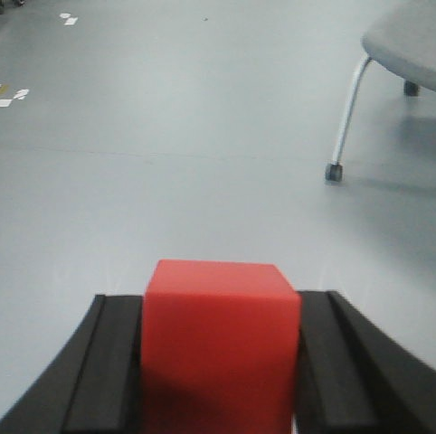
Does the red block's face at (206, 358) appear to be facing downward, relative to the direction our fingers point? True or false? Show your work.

Normal (right, down, forward): x=0.12, y=0.24, z=-0.96
Fingers: x=-0.01, y=-0.39, z=0.92
Result: false

